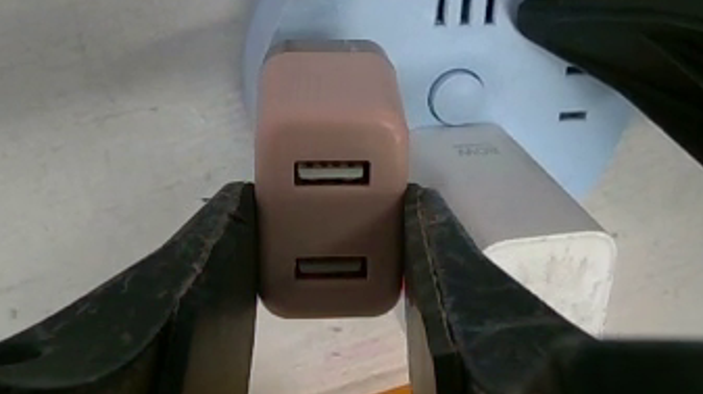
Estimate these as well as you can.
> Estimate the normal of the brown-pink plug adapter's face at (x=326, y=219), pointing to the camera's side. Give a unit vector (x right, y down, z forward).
[0.05, 0.43, -0.90]
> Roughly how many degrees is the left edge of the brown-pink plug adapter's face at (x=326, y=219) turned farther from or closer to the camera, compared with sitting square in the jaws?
4° closer to the camera
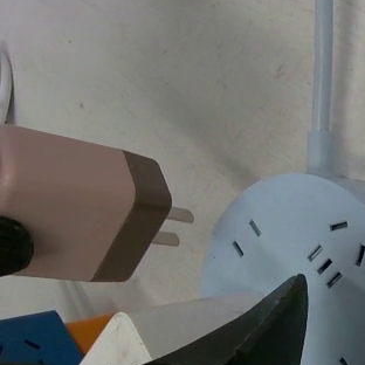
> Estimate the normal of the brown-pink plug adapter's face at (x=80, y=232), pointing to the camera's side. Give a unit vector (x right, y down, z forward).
[0.25, 0.58, -0.78]
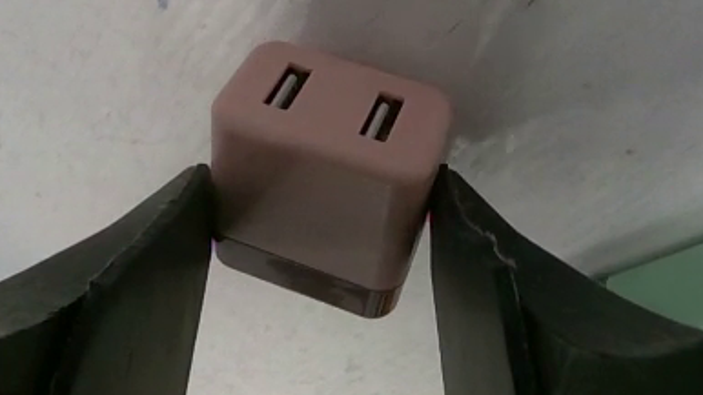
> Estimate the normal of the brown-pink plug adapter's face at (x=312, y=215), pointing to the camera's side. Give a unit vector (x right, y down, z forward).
[-0.30, 0.64, -0.71]
